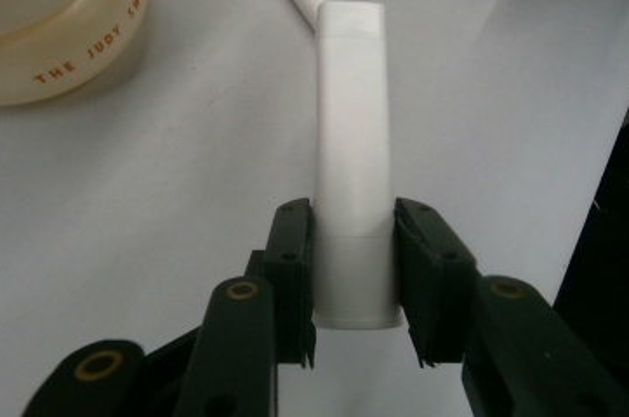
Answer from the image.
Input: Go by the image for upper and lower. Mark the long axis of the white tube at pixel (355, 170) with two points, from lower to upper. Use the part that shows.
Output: (357, 328) and (353, 0)
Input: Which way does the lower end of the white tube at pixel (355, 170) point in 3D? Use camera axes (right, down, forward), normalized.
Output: x=-0.01, y=0.99, z=-0.15
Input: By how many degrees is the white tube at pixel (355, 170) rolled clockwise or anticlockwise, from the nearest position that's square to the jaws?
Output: 0 degrees
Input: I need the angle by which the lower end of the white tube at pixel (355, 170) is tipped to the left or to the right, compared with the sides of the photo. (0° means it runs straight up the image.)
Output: right by 1 degree
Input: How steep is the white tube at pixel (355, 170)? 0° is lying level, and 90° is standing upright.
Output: 4 degrees
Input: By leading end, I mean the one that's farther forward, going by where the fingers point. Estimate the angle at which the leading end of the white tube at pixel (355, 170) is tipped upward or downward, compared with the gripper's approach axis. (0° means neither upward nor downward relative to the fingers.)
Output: up by 64 degrees
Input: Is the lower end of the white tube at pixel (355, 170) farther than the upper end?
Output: no
